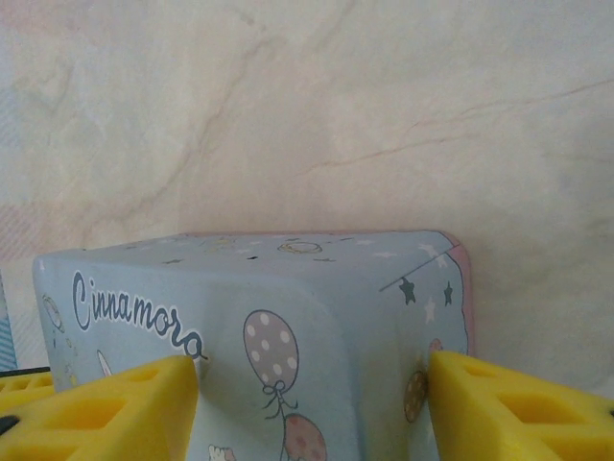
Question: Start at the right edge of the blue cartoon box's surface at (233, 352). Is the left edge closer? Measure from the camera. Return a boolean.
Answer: False

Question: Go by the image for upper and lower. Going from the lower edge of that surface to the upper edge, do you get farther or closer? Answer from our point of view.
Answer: Closer.

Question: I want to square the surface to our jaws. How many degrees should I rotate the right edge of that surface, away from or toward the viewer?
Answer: Turn it 39 deg away from the viewer.

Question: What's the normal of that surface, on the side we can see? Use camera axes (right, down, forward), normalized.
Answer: [-0.62, 0.13, -0.77]

